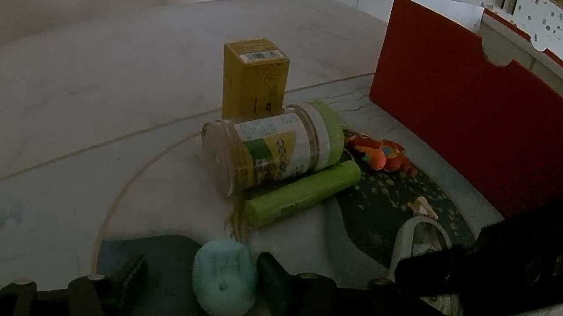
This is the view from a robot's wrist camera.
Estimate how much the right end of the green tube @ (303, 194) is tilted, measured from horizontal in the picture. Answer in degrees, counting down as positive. -24
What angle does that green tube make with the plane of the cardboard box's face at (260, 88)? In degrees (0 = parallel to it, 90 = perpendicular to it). 9°
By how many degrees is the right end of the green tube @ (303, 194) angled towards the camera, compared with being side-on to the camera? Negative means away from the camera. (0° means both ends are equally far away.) -32
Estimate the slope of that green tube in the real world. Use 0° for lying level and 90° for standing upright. 2°
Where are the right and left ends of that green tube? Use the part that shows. (359, 168) and (247, 218)
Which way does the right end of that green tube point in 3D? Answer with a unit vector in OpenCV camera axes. (0.82, -0.30, 0.49)
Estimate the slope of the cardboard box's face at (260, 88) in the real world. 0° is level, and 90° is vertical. 90°
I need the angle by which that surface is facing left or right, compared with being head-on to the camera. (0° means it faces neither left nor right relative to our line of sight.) 28° right
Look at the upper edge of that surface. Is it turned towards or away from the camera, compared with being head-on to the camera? Towards
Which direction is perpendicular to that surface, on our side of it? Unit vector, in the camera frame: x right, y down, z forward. (0.43, 0.65, -0.62)
